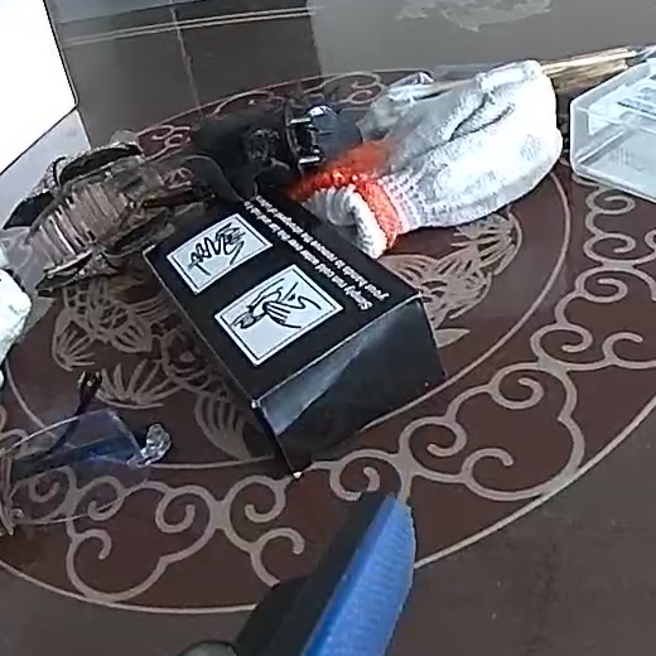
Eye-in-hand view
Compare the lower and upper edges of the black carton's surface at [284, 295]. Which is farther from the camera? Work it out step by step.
Normal (right, down, forward): (-0.30, -0.70, -0.65)
Result: The upper edge.
